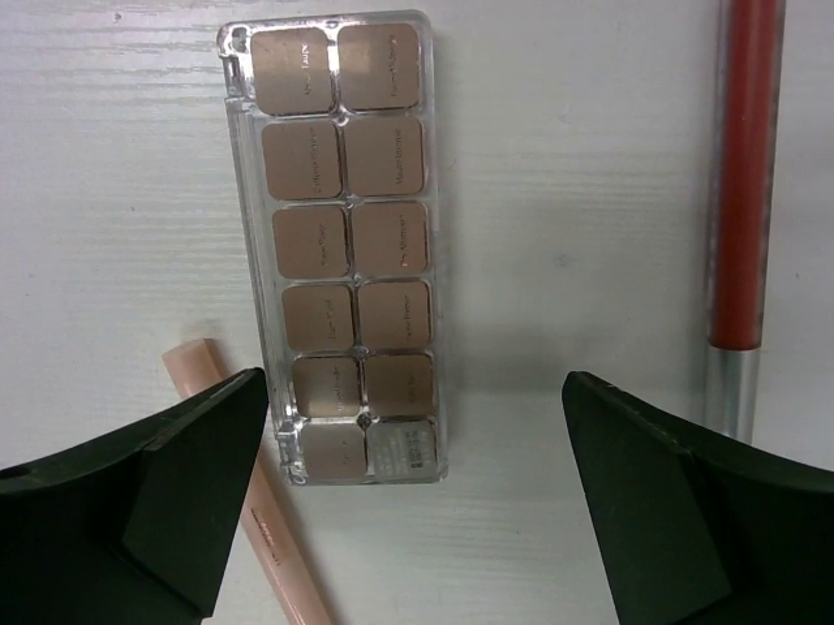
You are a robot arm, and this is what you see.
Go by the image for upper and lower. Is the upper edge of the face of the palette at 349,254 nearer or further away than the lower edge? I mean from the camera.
Nearer.
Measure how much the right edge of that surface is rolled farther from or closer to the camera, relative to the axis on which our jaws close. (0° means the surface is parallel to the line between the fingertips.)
3 degrees closer.
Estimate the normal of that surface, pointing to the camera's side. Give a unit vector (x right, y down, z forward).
[-0.06, 0.31, -0.95]
